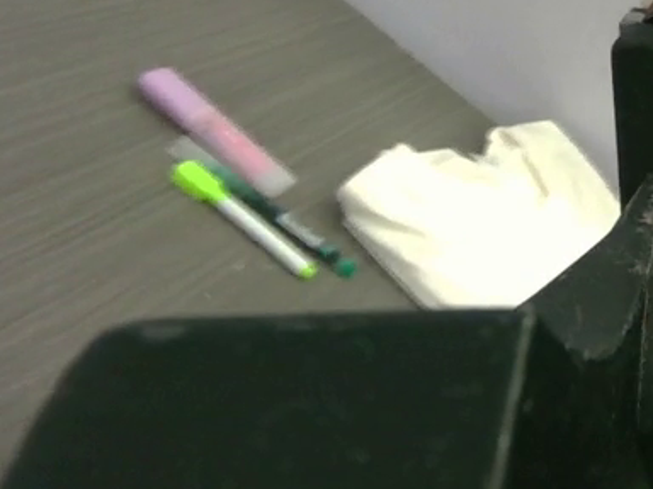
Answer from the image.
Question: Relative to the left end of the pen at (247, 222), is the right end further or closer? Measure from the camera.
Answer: closer

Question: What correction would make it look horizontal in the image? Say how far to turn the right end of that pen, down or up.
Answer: turn it 40° up

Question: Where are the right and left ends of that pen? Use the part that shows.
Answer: (313, 276) and (177, 164)

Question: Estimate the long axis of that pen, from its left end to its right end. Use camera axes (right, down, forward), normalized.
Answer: (0.72, 0.67, -0.16)

